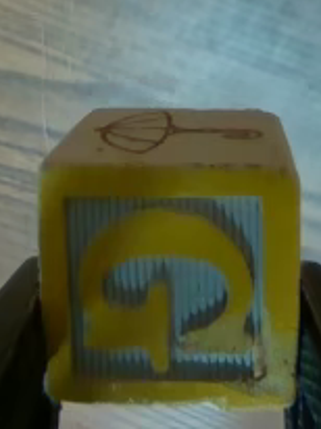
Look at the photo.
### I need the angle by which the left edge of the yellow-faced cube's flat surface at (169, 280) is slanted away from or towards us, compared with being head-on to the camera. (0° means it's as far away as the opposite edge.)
4 deg away from us

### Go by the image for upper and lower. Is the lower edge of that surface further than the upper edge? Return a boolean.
True

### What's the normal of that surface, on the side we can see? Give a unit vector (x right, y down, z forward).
x=-0.08, y=0.31, z=-0.95

